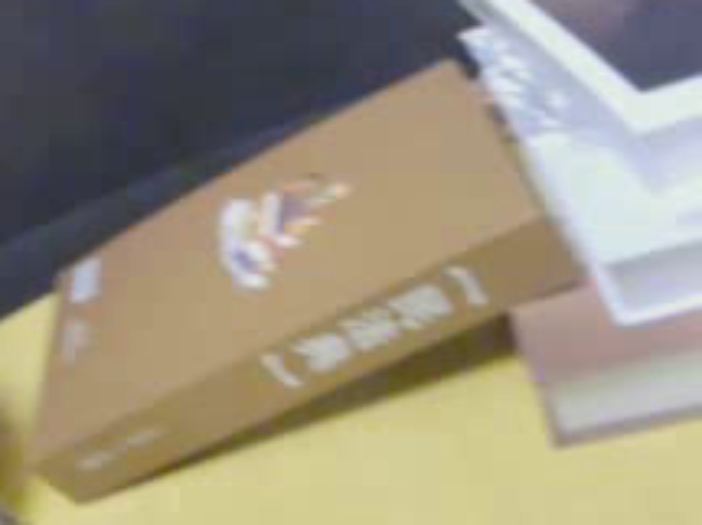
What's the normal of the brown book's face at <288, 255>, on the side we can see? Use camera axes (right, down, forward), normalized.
(-0.50, -0.67, -0.56)
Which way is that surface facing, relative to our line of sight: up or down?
Up.
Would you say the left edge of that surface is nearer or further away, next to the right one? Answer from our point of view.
Further away.
